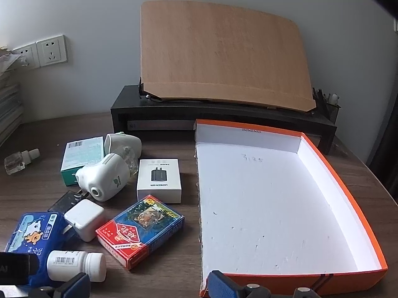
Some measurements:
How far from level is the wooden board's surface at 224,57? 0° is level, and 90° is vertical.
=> 56 degrees.
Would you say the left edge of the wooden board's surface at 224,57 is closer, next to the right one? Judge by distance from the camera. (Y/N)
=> Y
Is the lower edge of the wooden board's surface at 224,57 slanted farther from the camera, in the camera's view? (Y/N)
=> N
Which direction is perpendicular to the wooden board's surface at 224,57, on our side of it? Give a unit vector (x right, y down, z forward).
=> [0.15, -0.09, -0.98]
